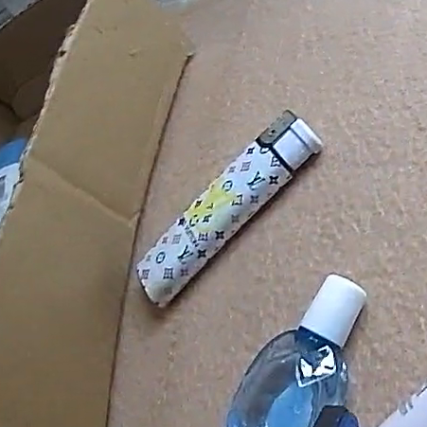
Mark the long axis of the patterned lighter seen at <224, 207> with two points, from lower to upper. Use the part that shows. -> <144, 292> and <308, 126>
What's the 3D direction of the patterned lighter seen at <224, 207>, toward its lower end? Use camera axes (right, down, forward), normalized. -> [-0.70, 0.69, 0.20]
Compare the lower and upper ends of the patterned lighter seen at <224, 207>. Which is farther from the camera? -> lower
